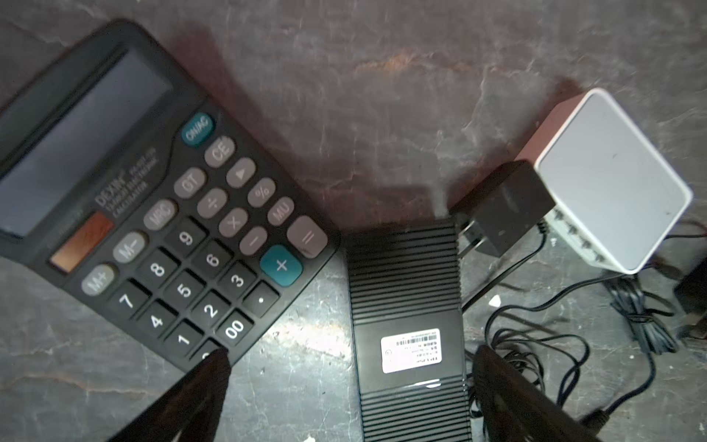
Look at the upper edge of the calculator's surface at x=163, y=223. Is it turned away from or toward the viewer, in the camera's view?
Toward.
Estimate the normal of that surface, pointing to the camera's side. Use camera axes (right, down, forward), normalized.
x=0.24, y=0.17, z=-0.96
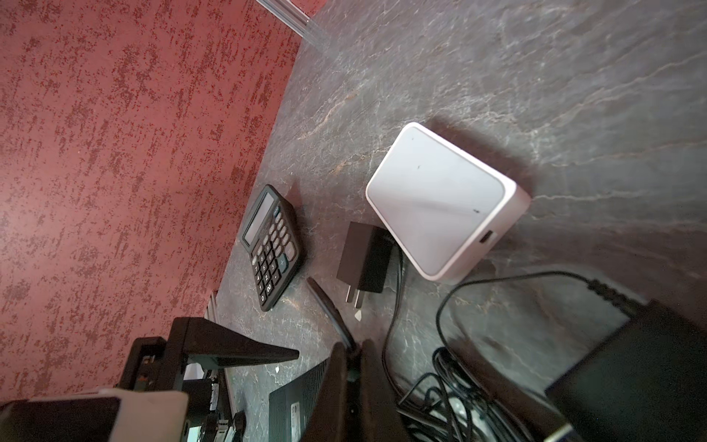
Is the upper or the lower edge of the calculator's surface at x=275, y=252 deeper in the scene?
Upper.
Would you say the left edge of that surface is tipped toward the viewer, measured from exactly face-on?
No.
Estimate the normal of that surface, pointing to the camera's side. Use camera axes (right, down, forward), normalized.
x=-0.70, y=-0.17, z=-0.69
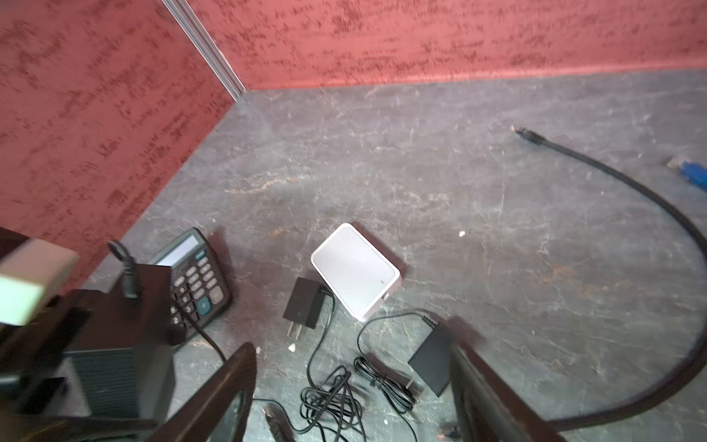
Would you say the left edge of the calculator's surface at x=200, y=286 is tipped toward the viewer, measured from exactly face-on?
No.
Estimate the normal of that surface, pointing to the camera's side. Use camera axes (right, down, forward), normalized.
x=-0.20, y=-0.44, z=-0.87
